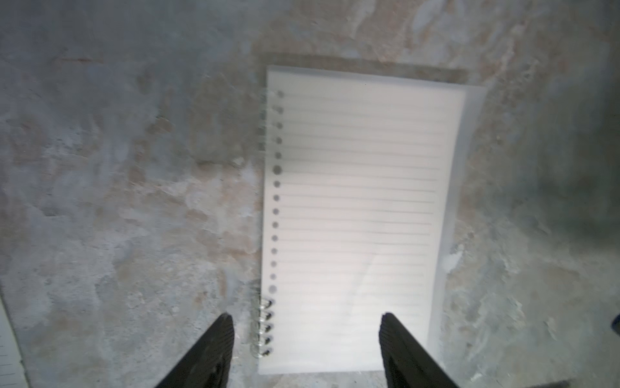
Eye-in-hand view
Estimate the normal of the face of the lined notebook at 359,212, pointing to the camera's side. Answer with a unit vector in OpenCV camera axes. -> (0.05, 0.14, -0.99)
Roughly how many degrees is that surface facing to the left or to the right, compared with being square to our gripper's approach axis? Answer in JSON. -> {"direction": "right", "degrees": 2}
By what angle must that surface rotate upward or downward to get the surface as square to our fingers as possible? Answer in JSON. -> {"turn": "down", "degrees": 18}
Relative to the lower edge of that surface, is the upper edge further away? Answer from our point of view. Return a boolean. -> false
